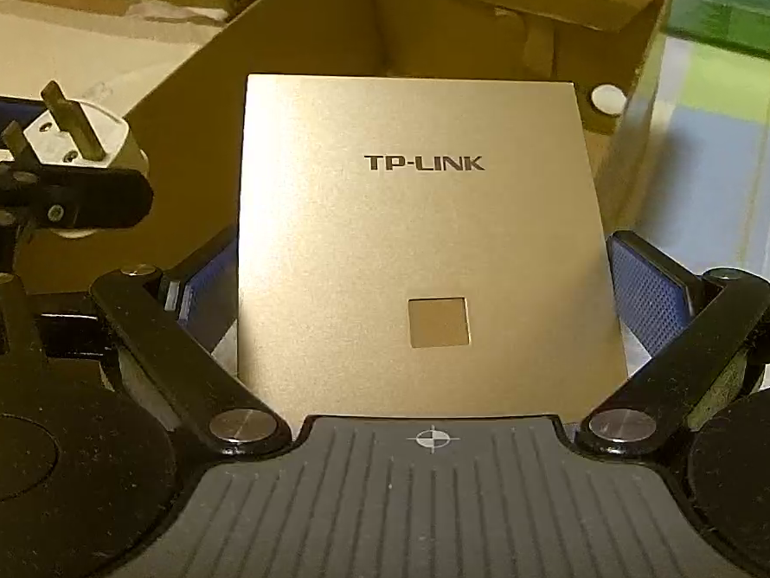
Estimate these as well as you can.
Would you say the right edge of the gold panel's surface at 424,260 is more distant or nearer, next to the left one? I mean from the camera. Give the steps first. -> Normal (right, down, forward): (0.13, -0.25, -0.96)
Result: More distant.
